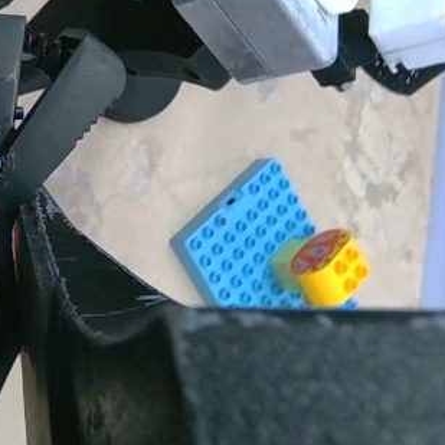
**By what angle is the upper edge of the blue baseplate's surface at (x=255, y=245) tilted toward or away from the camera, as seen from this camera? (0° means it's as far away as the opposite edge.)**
0°

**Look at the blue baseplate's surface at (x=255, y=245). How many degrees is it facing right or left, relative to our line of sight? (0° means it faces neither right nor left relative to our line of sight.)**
right by 46°

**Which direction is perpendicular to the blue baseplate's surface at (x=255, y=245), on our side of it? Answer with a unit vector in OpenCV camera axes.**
[0.68, -0.02, -0.73]

